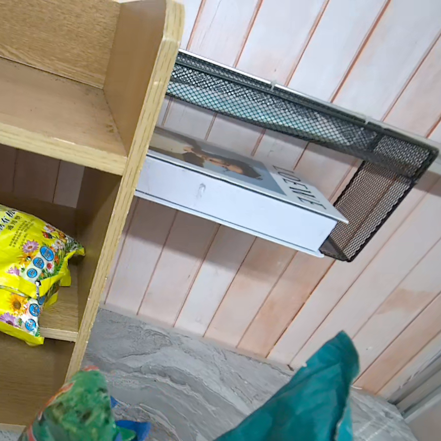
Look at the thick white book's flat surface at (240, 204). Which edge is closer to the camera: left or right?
left
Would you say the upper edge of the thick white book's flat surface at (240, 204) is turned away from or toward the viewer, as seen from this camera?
toward
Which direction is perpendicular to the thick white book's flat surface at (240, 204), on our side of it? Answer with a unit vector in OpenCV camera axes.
(0.17, 0.47, -0.87)
